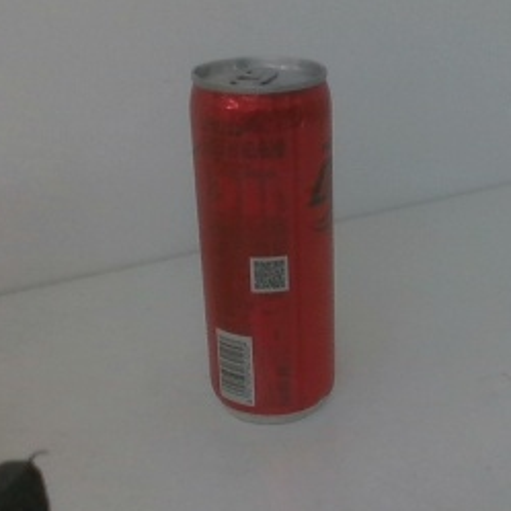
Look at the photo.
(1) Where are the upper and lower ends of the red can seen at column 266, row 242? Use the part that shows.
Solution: column 261, row 58 and column 270, row 421
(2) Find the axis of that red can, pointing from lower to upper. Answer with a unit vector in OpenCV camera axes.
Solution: (-0.03, -0.91, -0.42)
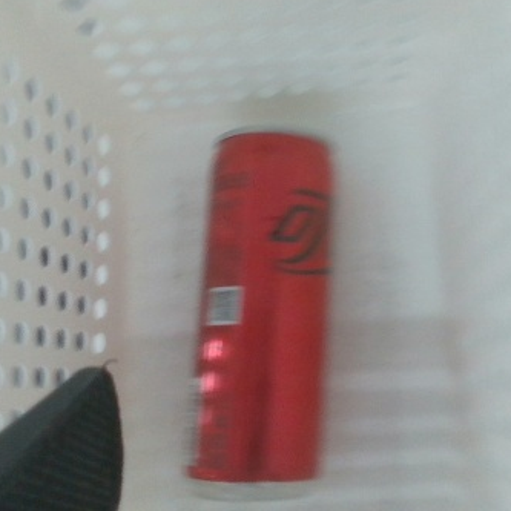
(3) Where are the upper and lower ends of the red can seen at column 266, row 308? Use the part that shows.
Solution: column 281, row 132 and column 249, row 496
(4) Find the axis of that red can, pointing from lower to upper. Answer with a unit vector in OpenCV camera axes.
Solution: (0.09, -0.98, 0.16)
